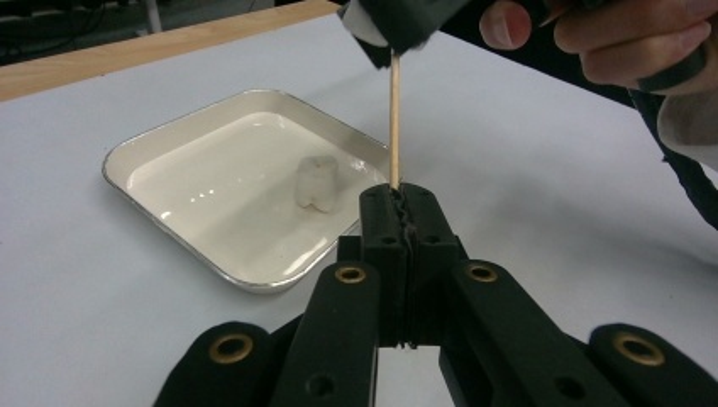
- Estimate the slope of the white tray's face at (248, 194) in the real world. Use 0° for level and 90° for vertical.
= 0°.
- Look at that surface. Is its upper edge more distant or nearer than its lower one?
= More distant.
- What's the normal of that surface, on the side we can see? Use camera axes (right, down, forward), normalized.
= (0.16, -0.69, -0.70)
